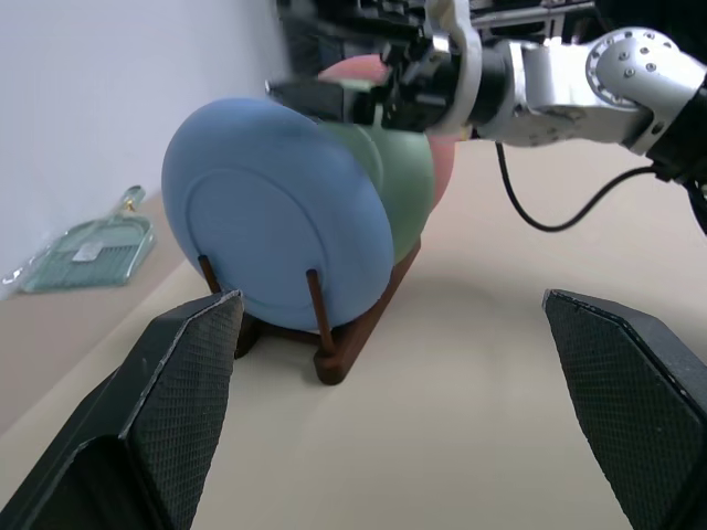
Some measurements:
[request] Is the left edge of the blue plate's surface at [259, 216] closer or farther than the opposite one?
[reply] Farther.
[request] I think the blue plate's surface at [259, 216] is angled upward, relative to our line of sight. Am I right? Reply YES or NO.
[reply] NO
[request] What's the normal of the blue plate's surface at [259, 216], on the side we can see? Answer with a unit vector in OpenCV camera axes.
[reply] [-0.40, 0.54, -0.74]
